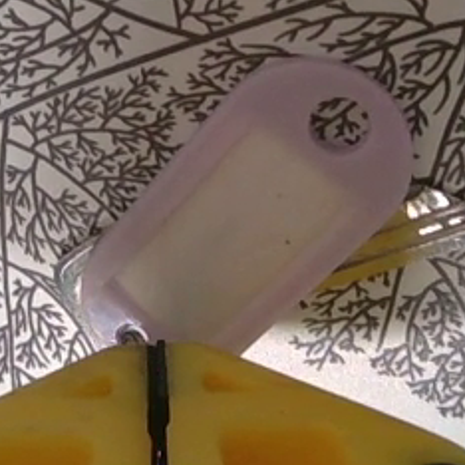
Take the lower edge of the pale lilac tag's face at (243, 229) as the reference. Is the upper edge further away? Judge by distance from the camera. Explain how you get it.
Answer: Normal (right, down, forward): [-0.17, 0.48, -0.86]
Result: No
